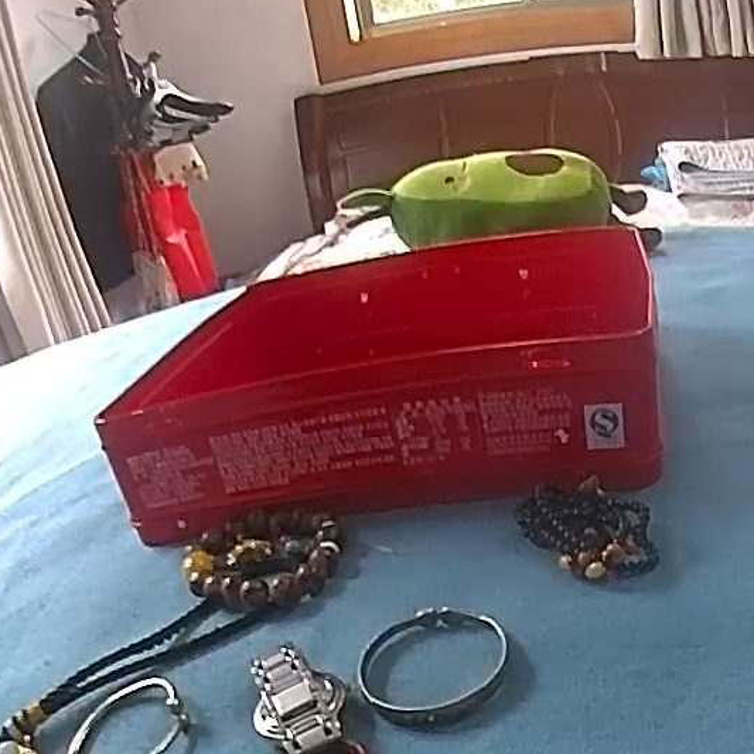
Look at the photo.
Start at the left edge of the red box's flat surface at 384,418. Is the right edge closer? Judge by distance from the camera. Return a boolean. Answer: True
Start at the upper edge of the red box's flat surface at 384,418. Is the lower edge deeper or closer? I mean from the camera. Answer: Deeper
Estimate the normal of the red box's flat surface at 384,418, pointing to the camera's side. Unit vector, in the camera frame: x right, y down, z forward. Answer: (-0.22, 0.33, -0.92)
